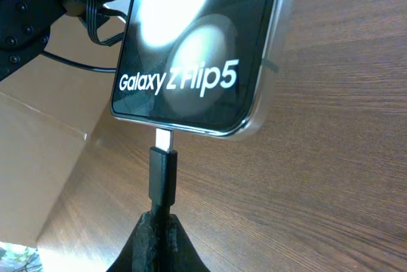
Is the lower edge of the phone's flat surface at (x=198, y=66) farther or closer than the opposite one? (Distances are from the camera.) closer
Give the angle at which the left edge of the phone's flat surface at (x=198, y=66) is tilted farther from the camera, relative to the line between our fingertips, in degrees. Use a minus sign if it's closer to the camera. 47
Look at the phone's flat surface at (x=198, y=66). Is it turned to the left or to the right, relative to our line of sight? left
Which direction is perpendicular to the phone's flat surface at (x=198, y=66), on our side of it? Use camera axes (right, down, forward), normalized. [-0.62, -0.14, -0.77]
